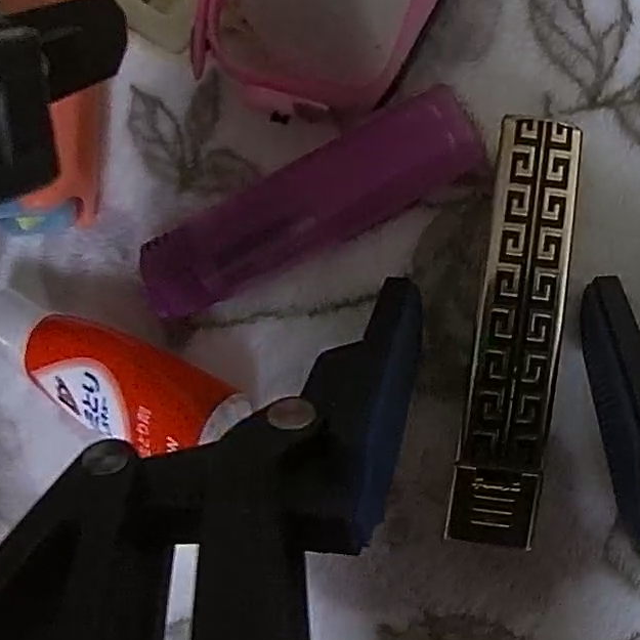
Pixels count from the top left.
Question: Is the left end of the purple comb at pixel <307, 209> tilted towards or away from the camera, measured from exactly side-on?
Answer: away

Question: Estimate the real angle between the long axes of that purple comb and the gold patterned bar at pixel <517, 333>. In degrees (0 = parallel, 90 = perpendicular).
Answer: 54 deg

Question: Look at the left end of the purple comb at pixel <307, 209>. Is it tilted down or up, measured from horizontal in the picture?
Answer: down

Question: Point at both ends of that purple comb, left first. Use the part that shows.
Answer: <145, 297> and <471, 121>

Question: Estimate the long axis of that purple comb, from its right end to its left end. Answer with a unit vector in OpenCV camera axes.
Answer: [-0.86, 0.45, 0.25]

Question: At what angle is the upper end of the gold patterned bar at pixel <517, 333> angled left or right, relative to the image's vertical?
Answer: 7 deg right

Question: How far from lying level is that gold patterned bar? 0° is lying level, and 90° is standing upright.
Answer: 0 deg

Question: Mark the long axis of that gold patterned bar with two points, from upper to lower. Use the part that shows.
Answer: <541, 118> and <489, 545>

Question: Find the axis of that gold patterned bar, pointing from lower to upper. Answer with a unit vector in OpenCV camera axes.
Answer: [0.17, -0.99, -0.01]

